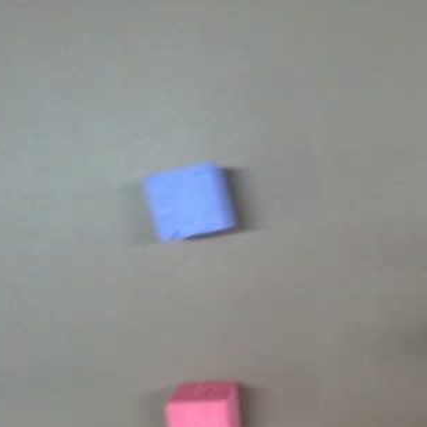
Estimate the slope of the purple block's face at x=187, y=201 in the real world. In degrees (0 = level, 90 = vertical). 2 deg
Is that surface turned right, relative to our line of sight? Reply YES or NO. NO
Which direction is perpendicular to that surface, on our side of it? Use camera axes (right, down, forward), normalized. x=-0.15, y=0.02, z=-0.99
